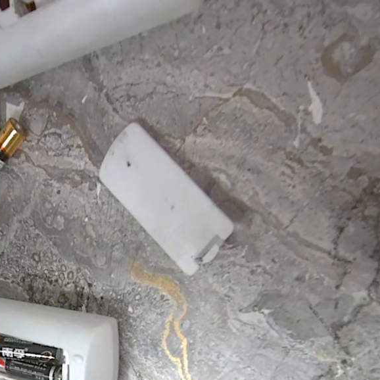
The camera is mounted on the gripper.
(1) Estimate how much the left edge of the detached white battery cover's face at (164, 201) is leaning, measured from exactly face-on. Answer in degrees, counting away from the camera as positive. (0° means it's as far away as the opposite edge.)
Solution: 21
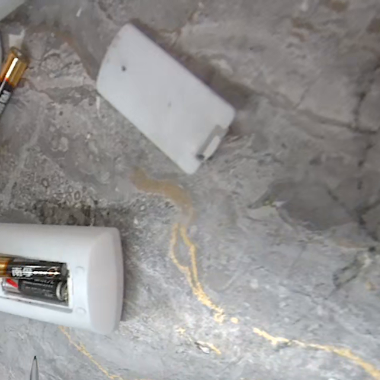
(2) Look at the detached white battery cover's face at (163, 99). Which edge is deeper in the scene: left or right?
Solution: Left.
